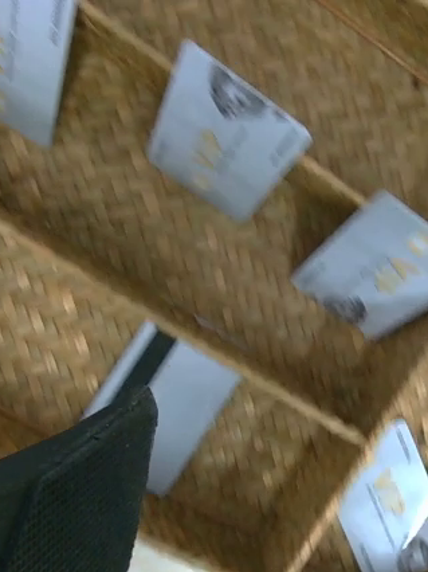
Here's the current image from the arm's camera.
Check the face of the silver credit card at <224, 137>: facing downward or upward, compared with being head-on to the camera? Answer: Downward
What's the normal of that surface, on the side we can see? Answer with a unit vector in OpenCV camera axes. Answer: (-0.49, 0.78, -0.39)
